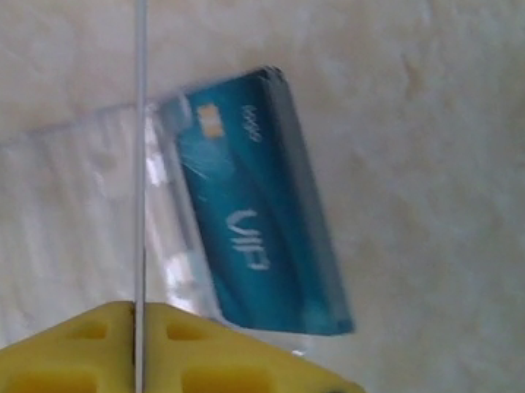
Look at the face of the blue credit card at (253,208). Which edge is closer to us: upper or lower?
The upper edge.
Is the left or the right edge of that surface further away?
The left edge.
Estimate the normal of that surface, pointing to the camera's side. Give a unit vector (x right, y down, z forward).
[-0.52, 0.24, -0.82]
